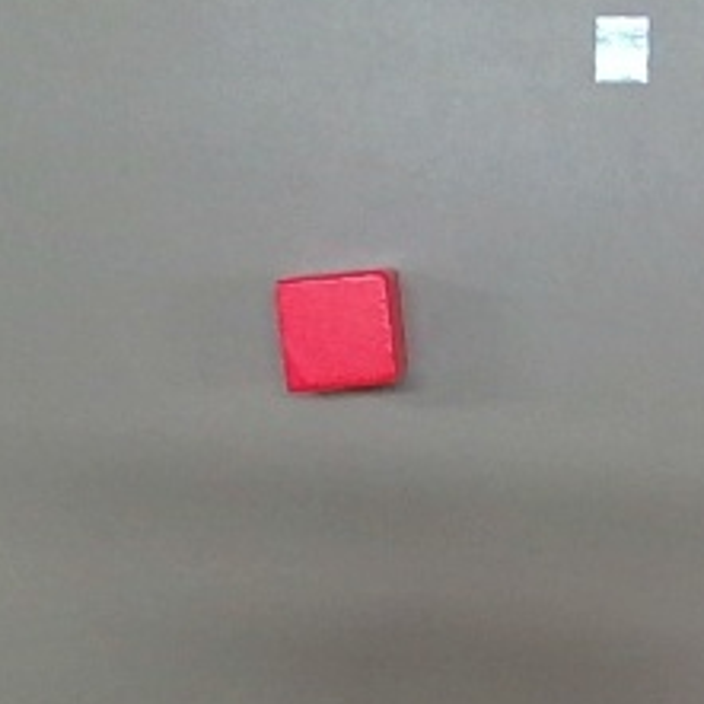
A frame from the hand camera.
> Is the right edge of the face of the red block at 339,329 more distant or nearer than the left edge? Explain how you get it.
Normal (right, down, forward): x=-0.14, y=0.10, z=-0.99
Result: Nearer
